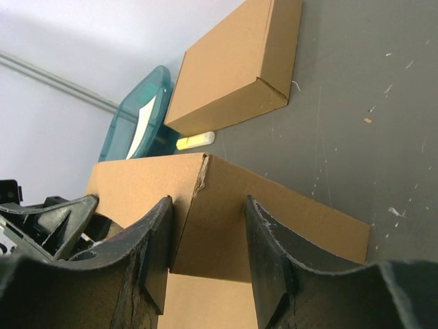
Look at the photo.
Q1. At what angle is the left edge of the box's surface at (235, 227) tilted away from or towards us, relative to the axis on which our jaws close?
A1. towards by 34°

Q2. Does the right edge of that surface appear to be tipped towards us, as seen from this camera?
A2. nope

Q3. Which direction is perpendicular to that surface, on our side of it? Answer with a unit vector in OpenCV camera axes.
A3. x=0.57, y=-0.04, z=-0.82

